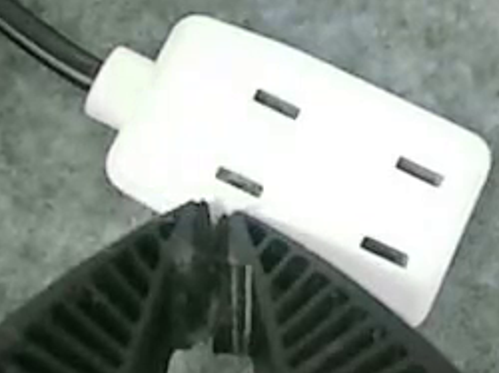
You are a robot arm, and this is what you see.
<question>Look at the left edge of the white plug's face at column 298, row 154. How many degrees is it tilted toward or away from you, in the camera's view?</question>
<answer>Toward me by 3°</answer>
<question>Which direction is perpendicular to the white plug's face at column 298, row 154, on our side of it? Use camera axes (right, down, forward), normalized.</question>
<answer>x=-0.01, y=0.02, z=-1.00</answer>
